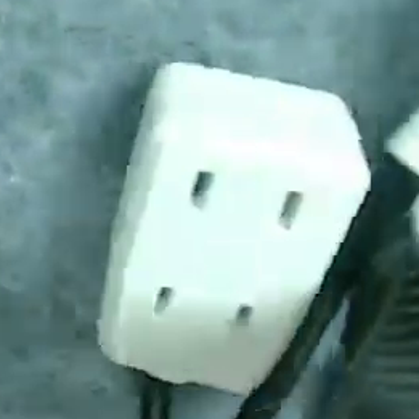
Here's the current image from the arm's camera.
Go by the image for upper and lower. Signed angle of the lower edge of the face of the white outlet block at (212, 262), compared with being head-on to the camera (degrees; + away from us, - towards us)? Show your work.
Normal (right, down, forward): (0.05, 0.55, -0.83)
Result: 38
